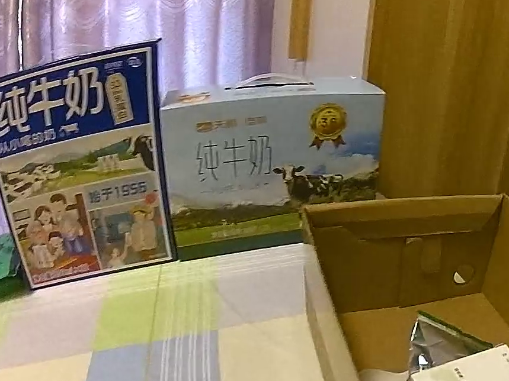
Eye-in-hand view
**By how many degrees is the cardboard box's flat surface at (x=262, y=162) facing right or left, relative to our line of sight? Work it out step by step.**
Normal (right, down, forward): x=0.11, y=0.36, z=-0.93
Result: Right by 7°.

